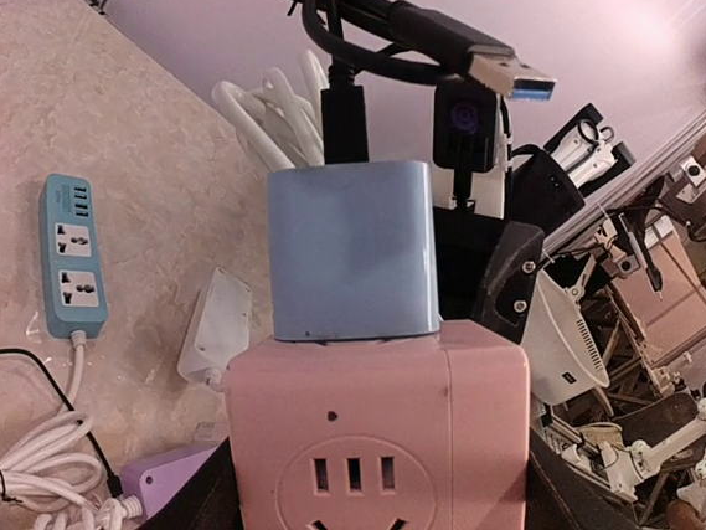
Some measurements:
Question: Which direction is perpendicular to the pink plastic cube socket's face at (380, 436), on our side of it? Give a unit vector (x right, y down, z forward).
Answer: [-0.04, -0.06, -1.00]

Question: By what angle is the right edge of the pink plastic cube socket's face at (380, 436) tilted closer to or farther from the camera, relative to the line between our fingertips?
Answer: 1° farther

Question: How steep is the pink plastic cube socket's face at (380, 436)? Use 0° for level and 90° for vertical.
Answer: 60°

